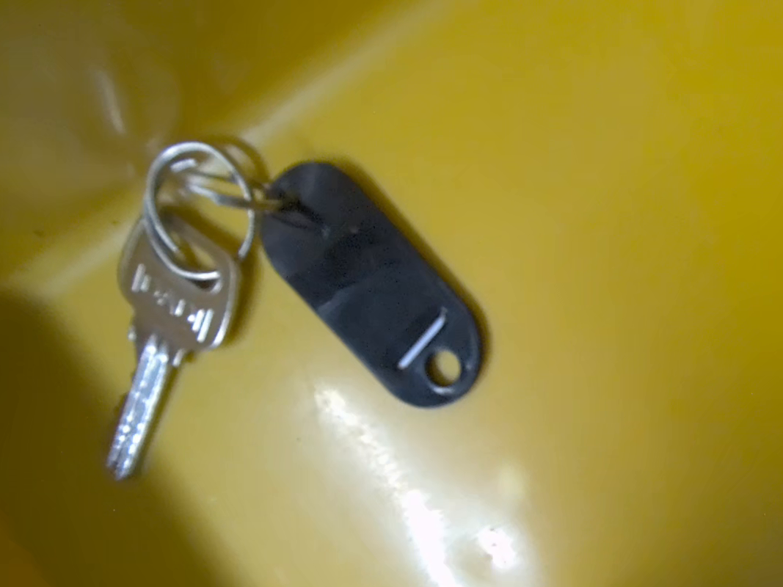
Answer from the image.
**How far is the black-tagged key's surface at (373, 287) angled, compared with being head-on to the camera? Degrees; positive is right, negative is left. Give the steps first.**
Normal (right, down, forward): x=-0.45, y=-0.06, z=-0.89
Result: -28

